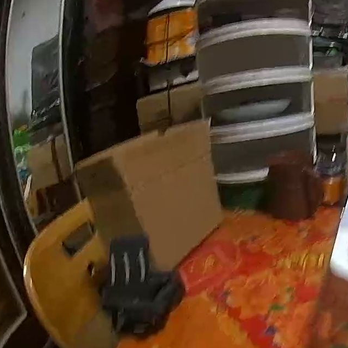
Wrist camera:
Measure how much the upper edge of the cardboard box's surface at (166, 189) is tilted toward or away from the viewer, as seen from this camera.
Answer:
5 degrees away from the viewer.
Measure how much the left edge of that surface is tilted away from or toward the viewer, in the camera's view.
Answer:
48 degrees toward the viewer.
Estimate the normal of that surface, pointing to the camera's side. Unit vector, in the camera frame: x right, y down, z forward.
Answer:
(0.76, -0.07, -0.65)
